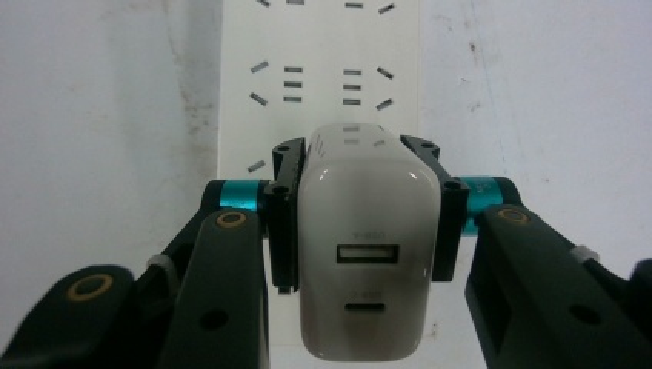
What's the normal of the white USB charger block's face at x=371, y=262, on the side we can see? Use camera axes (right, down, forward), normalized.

(0.00, 0.29, -0.96)

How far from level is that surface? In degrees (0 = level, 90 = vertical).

18°.

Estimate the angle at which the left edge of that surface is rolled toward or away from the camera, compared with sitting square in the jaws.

0°.

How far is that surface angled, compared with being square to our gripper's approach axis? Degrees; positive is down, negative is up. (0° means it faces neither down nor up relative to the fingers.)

-1

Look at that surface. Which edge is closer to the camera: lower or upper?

Upper.

